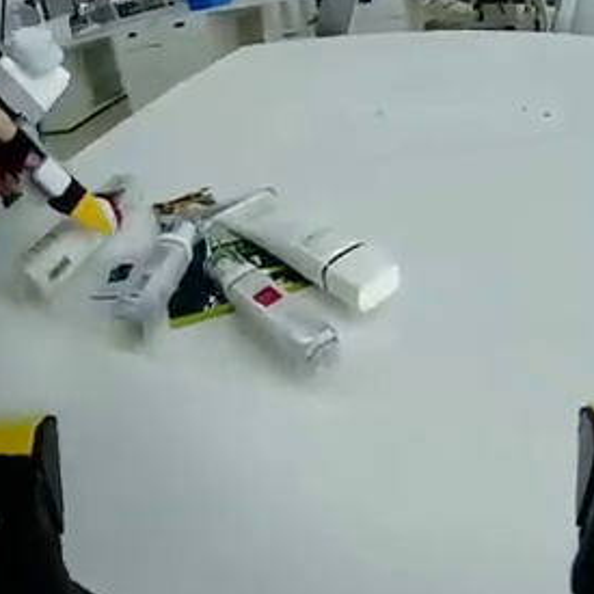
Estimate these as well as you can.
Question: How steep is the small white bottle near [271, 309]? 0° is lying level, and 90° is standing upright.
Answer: 3°

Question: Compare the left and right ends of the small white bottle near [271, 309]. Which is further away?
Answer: The left end

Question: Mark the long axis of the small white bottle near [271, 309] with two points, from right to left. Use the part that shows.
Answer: [332, 361] and [211, 256]

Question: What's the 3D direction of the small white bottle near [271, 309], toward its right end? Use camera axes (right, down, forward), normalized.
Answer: [0.63, 0.49, -0.61]

